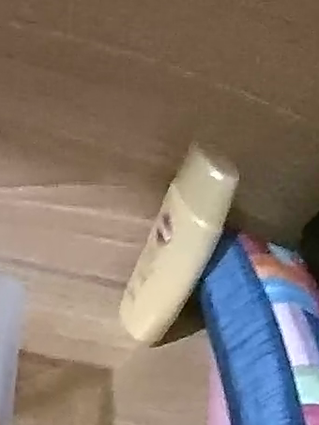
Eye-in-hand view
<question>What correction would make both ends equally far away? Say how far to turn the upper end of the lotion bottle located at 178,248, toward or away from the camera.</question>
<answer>turn it away from the camera by 28°</answer>
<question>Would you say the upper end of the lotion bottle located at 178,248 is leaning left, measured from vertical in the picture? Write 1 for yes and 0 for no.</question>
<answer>0</answer>
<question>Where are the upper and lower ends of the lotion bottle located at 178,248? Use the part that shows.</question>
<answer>218,154 and 130,339</answer>
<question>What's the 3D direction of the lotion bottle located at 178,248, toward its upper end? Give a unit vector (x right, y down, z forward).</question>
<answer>[0.39, -0.82, -0.42]</answer>
